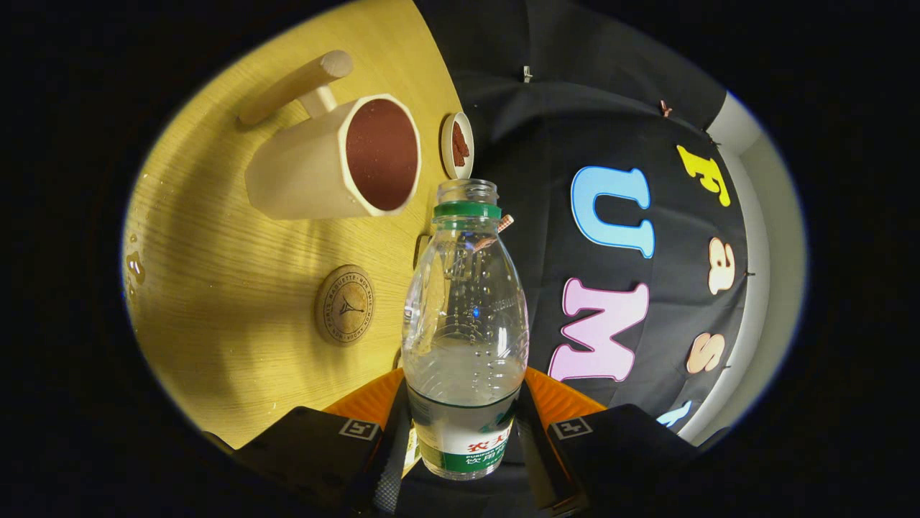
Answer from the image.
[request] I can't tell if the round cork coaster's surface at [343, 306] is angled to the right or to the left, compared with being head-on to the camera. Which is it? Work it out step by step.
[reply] Normal (right, down, forward): (0.95, -0.03, -0.31)
Result: Right
